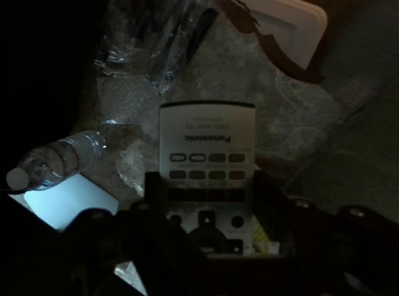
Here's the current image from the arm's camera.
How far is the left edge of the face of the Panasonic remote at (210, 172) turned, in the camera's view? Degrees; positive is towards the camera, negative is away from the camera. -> 7
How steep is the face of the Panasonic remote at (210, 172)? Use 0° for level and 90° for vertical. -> 19°
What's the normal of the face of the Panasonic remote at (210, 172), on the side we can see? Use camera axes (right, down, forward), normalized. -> (0.09, 0.00, -1.00)
